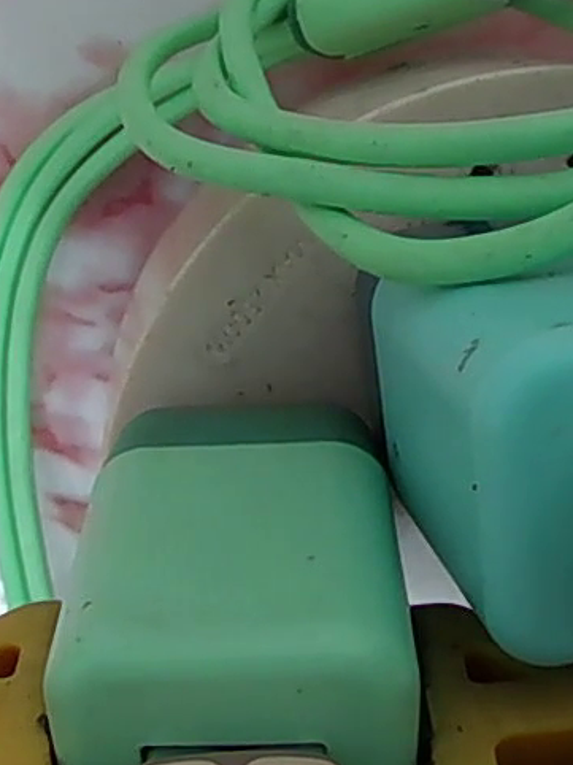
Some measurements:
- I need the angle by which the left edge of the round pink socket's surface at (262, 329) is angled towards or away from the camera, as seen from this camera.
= 6° away from the camera.
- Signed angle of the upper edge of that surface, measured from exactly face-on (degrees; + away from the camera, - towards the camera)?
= -17
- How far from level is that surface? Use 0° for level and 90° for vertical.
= 3°.
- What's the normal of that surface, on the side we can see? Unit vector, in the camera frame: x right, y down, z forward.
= (-0.08, 0.33, -0.94)
